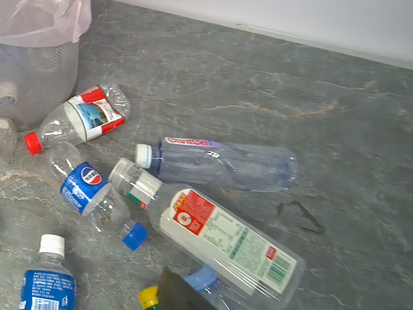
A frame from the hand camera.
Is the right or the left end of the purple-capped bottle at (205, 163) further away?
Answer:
right
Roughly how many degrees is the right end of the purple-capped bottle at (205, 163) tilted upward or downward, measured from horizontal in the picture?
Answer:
5° down
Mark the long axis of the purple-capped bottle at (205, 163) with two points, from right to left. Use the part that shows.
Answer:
(297, 171) and (135, 157)
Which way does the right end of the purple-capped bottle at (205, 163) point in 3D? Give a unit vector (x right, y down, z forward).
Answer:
(0.95, 0.06, 0.32)
